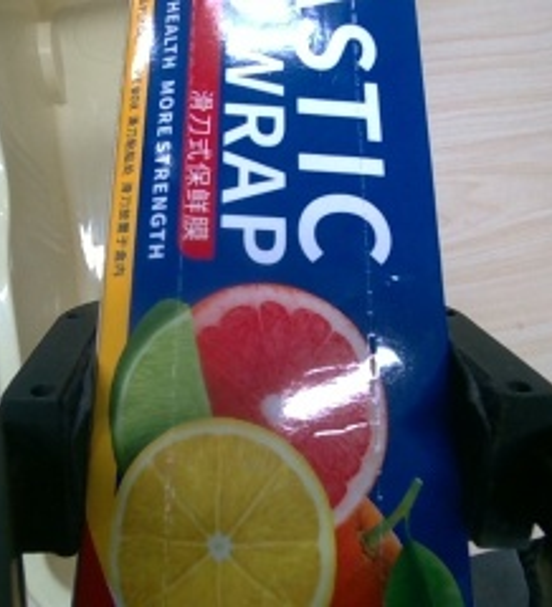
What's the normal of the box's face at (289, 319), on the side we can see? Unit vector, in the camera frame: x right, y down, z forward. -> (0.17, -0.28, -0.94)
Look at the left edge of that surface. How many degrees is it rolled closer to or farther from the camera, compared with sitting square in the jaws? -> 3 deg closer.
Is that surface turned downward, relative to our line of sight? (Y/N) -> N
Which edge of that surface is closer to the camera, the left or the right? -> Left.
